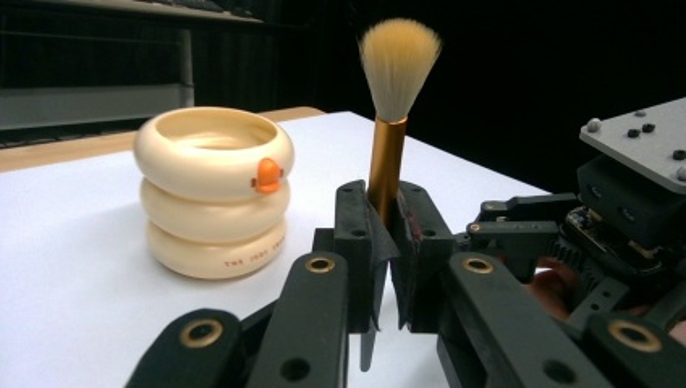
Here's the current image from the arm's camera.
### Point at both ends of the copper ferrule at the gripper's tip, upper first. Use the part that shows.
392,117 and 380,224

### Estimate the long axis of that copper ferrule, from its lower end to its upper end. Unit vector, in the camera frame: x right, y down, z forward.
x=0.04, y=-0.87, z=-0.49

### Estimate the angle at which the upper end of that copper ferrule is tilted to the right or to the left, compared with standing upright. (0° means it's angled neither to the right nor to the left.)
7 deg to the left

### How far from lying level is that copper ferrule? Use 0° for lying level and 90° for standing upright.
82 deg

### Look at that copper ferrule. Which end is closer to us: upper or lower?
the upper end

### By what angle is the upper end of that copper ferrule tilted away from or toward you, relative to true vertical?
2 deg toward me

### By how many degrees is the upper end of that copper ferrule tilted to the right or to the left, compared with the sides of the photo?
6 deg to the right

